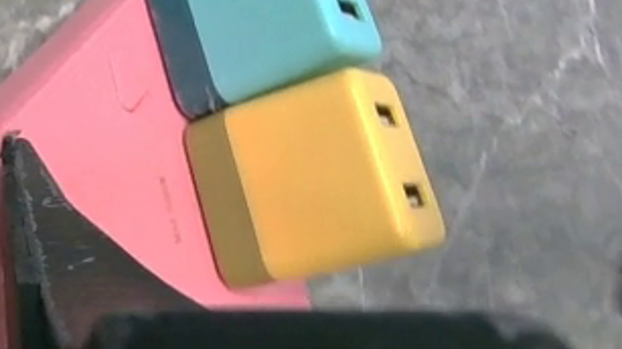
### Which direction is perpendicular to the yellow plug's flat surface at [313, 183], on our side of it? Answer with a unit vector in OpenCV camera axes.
[-0.33, 0.01, -0.94]

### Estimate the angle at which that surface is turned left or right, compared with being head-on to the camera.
19 degrees left

